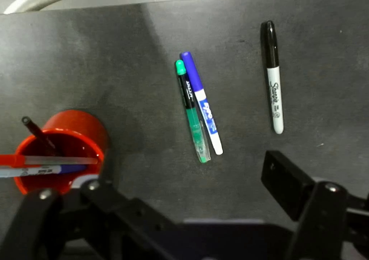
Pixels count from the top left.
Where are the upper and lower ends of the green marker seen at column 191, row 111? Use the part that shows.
column 178, row 59 and column 205, row 162

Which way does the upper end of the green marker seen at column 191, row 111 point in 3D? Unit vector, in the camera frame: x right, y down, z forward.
x=-0.25, y=-0.89, z=-0.38

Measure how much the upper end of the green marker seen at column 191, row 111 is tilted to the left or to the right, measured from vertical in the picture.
15° to the left

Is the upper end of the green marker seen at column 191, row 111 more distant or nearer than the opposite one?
nearer

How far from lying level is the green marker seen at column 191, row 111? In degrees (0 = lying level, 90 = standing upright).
1°

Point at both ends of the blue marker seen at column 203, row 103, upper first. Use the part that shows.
column 185, row 51 and column 220, row 154

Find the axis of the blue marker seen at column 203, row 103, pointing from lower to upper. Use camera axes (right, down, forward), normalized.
x=-0.32, y=-0.85, z=-0.42

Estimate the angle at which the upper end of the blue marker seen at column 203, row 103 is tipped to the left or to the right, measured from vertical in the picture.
19° to the left

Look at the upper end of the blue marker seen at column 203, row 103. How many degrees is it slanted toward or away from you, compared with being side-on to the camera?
22° toward me

